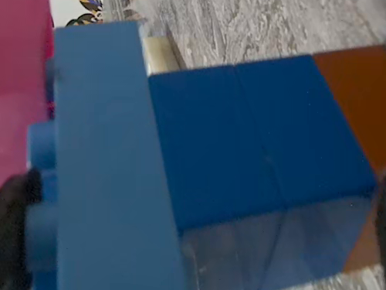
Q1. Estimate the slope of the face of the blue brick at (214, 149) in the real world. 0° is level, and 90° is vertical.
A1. 88 deg.

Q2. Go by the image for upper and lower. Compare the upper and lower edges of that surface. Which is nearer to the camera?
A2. Lower.

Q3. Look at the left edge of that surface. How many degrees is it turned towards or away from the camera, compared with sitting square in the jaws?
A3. Towards by 5 deg.

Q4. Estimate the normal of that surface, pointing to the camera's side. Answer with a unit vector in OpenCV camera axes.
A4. [0.07, -0.59, -0.80]

